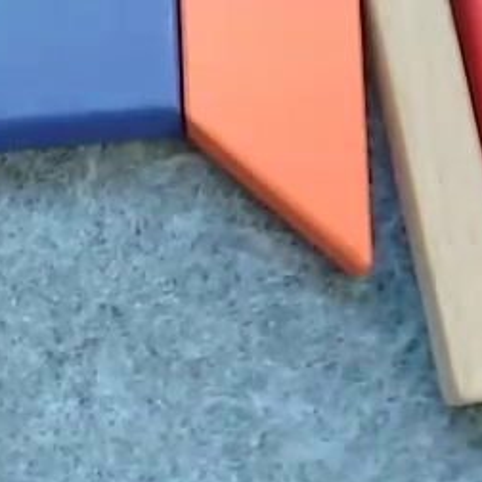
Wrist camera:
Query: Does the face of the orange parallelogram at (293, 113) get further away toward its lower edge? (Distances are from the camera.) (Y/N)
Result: N
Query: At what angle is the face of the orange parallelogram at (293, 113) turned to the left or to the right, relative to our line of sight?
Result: 4 degrees right.
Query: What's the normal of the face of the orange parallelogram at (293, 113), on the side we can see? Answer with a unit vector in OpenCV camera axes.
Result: [0.01, -0.28, -0.96]
